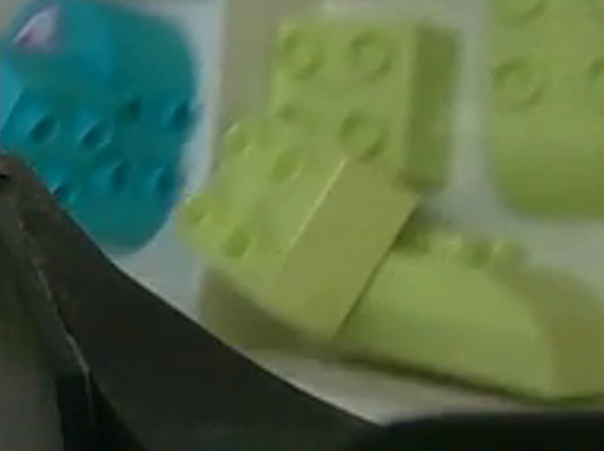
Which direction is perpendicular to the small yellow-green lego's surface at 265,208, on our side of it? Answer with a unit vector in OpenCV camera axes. (-0.62, -0.36, -0.70)
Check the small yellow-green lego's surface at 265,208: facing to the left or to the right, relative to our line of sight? Left
